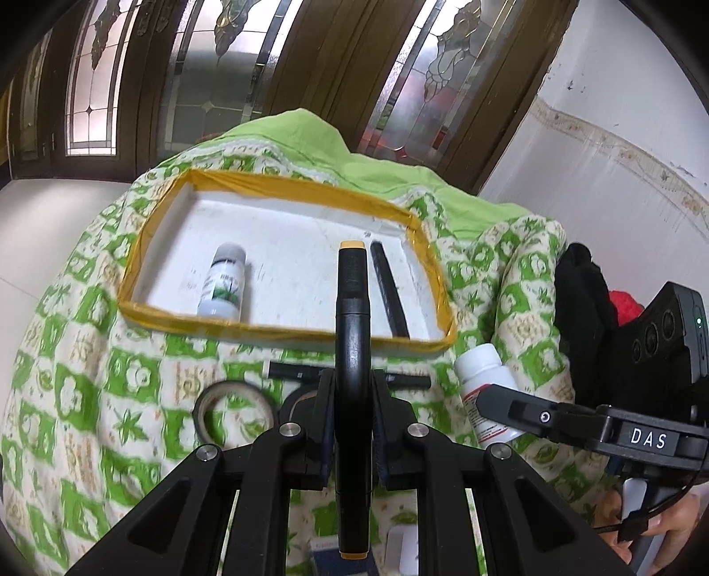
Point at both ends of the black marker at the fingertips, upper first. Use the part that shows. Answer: [350, 241] and [354, 559]
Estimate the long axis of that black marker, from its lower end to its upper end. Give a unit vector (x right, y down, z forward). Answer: x=-0.02, y=-0.95, z=0.32
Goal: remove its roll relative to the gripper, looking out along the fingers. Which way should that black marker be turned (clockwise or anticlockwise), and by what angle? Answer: turn it 1 deg clockwise
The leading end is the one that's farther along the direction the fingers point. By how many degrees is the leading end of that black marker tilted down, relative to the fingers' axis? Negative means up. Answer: -59
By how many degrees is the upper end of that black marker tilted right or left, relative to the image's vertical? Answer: 1 deg left
